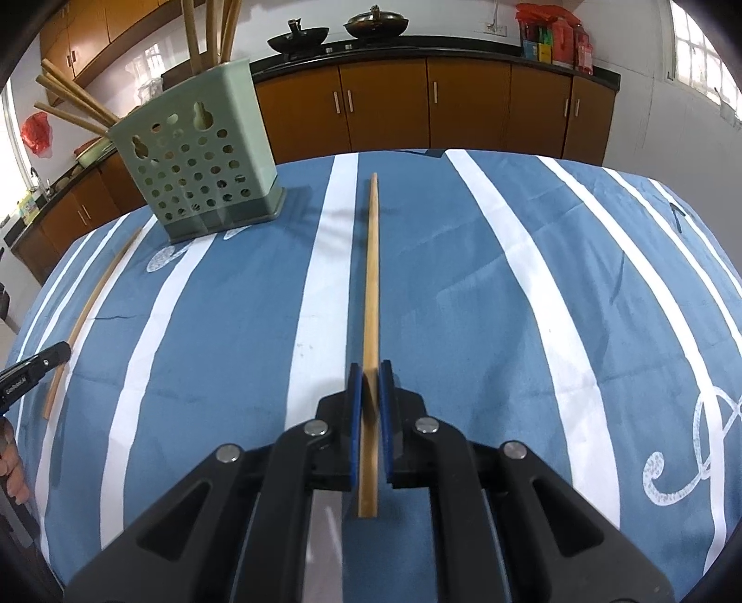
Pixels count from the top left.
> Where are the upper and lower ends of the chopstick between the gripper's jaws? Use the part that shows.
373,173 and 368,518
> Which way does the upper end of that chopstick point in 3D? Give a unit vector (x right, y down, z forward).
[0.01, -0.75, 0.66]
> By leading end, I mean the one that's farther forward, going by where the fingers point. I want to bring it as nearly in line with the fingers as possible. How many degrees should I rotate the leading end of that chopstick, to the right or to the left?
Turn it to the left by 1°
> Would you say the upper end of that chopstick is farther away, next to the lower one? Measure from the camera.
Yes
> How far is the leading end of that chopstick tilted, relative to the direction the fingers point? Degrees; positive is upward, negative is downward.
34
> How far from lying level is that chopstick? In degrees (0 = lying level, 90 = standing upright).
2°
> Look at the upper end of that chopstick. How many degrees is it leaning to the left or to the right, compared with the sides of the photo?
To the right by 1°
